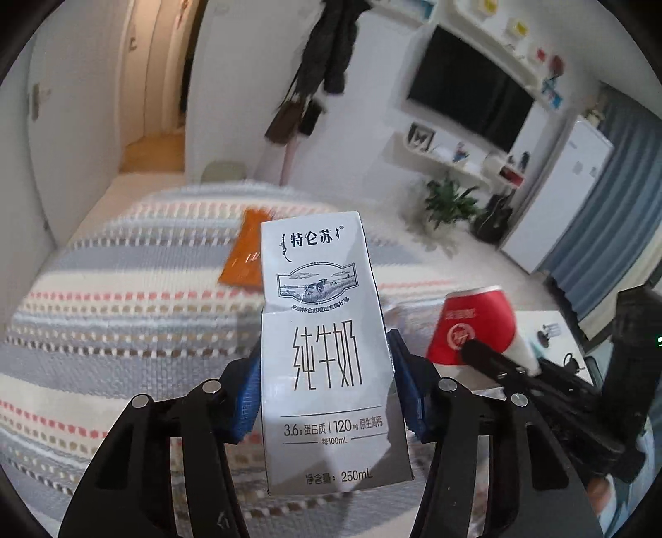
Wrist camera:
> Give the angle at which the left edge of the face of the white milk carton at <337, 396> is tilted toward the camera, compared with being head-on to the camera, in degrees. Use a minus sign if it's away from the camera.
-1
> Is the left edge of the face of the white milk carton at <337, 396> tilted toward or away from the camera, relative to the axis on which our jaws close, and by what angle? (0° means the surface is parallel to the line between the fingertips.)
3 degrees away
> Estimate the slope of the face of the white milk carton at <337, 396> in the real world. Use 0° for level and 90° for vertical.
21 degrees
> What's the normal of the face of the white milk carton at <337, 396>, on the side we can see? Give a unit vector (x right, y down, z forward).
x=-0.04, y=-0.55, z=-0.83
